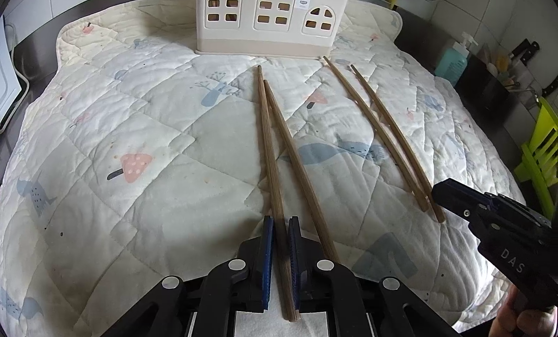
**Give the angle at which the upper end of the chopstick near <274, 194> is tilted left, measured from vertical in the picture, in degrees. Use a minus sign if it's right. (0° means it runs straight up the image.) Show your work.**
Ends: upper <259, 65>; lower <292, 321>
Result: 7

